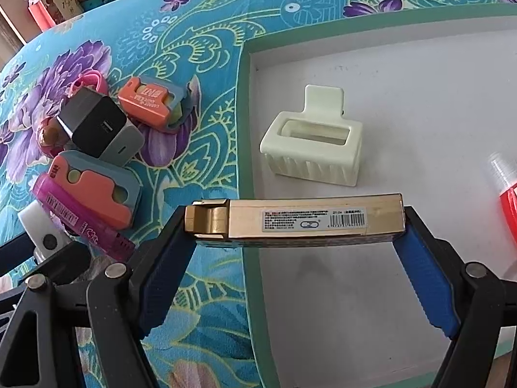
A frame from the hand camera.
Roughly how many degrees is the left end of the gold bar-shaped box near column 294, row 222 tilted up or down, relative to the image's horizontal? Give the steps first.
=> Ends: left column 184, row 219; right column 404, row 217
Result: 1° down
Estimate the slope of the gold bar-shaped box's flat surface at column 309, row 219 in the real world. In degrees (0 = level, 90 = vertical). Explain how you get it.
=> Normal (right, down, forward): x=-0.13, y=-0.27, z=-0.95
Up: x=-0.26, y=-0.36, z=-0.90
Result: 10°
